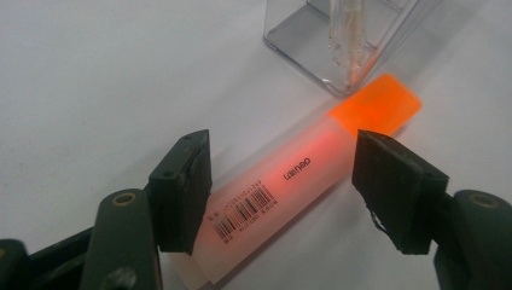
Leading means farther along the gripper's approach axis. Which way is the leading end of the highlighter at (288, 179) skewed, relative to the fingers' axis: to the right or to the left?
right
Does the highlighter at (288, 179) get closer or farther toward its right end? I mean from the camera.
farther
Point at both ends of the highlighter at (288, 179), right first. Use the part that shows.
(396, 79) and (180, 278)
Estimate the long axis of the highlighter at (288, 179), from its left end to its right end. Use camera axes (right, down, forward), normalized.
x=0.73, y=-0.60, z=0.33
